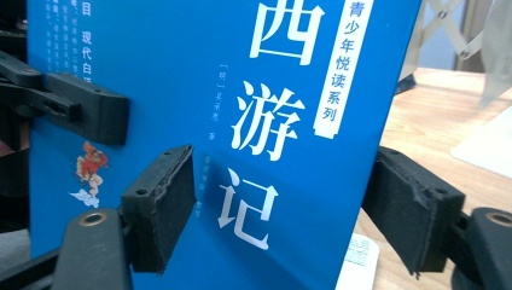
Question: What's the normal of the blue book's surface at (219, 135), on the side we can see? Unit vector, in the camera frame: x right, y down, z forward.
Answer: x=-0.39, y=0.17, z=-0.90

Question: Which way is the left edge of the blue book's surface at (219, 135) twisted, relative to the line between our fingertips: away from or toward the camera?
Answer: away from the camera

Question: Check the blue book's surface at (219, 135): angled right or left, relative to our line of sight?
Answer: left

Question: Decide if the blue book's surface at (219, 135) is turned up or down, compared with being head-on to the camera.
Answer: down

